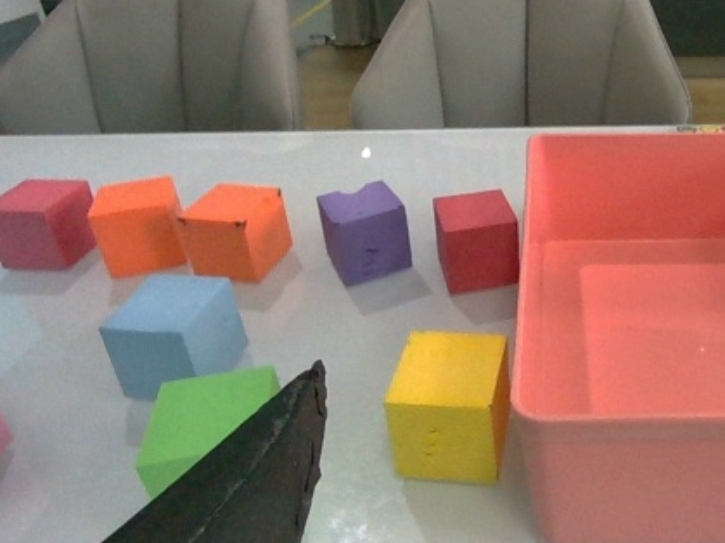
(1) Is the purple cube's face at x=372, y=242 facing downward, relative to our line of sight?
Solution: yes
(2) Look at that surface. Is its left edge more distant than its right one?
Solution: no
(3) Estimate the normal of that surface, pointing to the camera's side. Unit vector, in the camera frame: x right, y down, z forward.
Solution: x=0.33, y=0.50, z=-0.80
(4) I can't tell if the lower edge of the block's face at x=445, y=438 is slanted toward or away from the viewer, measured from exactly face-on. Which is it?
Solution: away
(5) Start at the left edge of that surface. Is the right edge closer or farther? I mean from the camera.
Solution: closer
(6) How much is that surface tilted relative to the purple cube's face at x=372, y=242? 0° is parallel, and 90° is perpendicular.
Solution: 37 deg
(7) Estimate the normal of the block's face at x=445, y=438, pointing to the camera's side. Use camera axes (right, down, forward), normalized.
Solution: x=-0.29, y=0.56, z=-0.78
